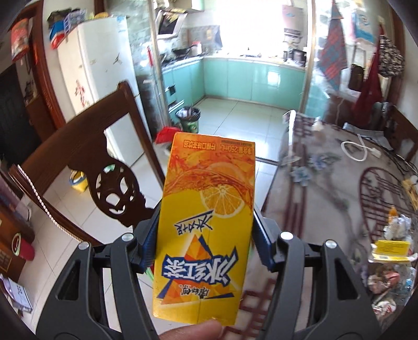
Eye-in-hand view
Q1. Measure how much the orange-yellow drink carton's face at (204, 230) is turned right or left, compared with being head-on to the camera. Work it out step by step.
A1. Normal (right, down, forward): [0.04, -0.30, -0.95]
Result: 1 degree right

